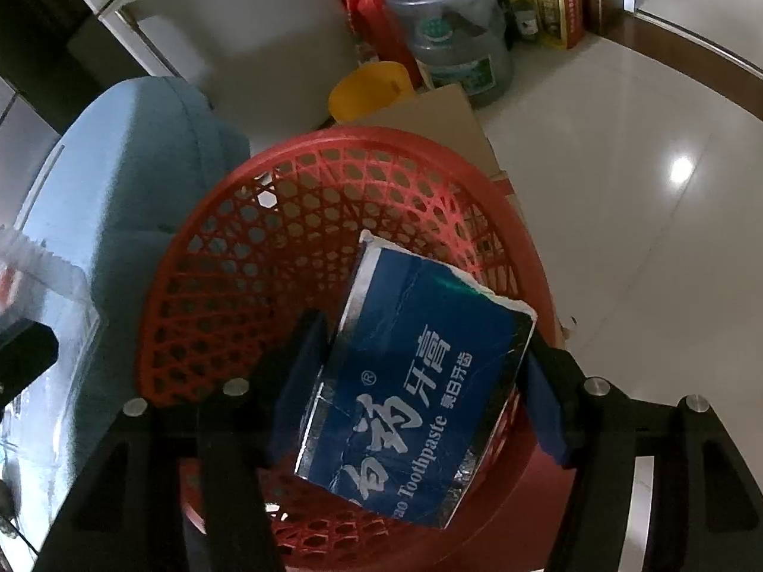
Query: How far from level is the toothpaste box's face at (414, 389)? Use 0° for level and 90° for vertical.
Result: 19 degrees
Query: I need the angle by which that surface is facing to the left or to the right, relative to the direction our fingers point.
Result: Left by 7 degrees
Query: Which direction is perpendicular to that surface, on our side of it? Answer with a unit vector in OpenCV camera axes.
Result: (-0.18, -0.06, -0.98)
